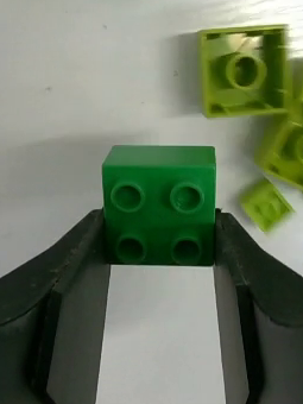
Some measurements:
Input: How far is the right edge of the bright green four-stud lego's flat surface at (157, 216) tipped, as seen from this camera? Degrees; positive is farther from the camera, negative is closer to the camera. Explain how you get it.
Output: Normal (right, down, forward): (-0.09, 0.35, -0.93)
Result: -5
